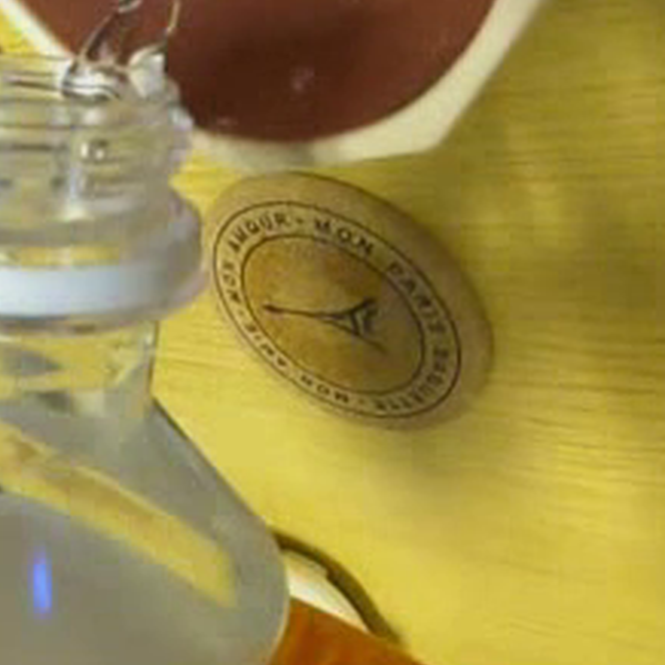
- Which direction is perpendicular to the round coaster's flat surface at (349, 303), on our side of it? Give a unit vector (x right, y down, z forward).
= (-0.56, 0.62, -0.55)
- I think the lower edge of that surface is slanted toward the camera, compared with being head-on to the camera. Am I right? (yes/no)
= No.
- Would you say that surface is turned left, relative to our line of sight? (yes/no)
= Yes.
